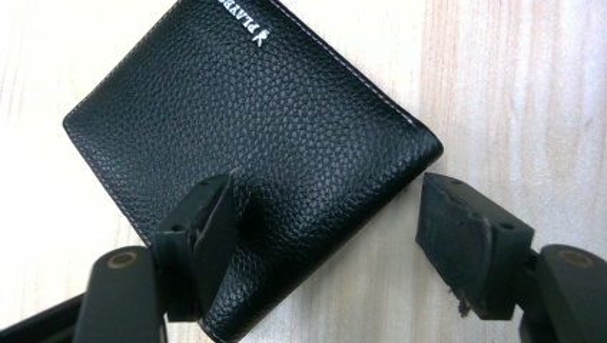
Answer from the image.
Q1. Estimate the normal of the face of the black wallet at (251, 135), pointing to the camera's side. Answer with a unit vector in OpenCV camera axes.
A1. x=-0.20, y=-0.11, z=-0.98

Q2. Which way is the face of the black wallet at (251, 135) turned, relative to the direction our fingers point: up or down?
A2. up

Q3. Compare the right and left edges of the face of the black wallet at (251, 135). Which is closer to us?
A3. right

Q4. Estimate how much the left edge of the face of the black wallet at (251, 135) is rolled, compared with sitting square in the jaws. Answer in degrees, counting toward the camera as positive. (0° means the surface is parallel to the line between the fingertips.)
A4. -11

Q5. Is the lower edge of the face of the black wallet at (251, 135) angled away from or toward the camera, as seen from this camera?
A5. toward

